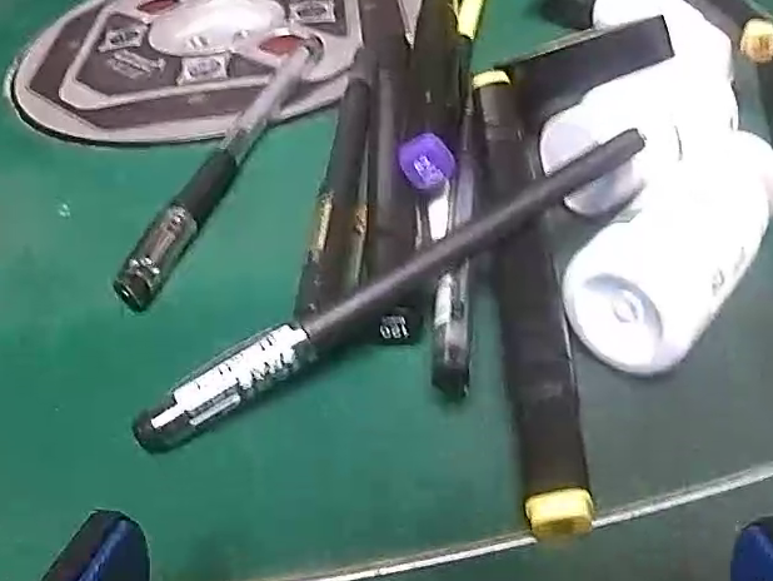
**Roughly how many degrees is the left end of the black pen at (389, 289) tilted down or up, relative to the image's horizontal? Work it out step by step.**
Ends: left (139, 444); right (642, 137)
Result: 31° down.

